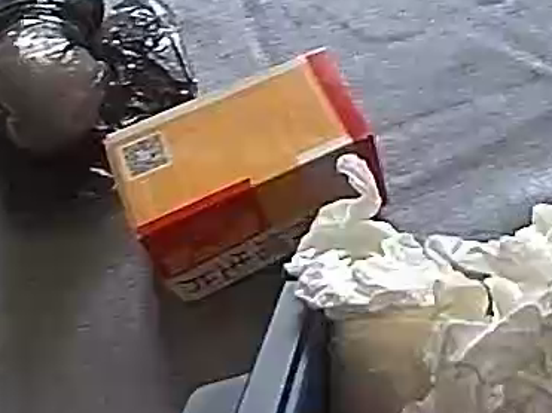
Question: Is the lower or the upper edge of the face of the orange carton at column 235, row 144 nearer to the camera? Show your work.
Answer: Normal (right, down, forward): (-0.22, -0.56, -0.80)
Result: The lower edge

